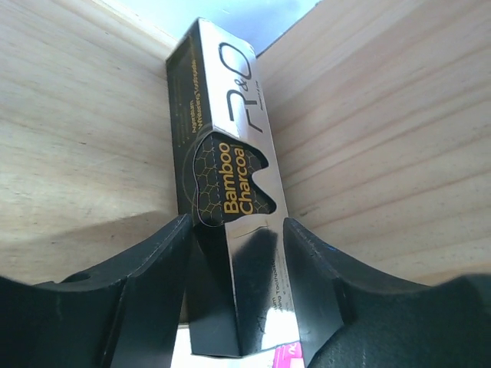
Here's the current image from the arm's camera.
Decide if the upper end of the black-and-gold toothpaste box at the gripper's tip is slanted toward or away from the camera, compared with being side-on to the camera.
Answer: Away
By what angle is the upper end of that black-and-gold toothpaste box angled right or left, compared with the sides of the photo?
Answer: 6° left
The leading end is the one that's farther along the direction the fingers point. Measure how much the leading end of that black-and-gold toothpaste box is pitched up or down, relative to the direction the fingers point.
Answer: 17° up
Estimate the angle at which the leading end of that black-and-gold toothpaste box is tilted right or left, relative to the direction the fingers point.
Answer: 7° left
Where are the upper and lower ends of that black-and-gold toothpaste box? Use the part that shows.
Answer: (212, 18) and (246, 355)
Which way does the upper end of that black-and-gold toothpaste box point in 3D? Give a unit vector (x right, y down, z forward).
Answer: (-0.11, -0.92, 0.38)
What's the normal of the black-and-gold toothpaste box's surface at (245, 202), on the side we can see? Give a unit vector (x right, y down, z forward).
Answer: (0.61, -0.37, -0.70)
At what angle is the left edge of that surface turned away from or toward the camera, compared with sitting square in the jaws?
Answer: 37° toward
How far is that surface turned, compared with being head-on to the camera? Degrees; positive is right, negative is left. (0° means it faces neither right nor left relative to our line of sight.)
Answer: 40
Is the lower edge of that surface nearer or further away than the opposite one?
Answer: Nearer
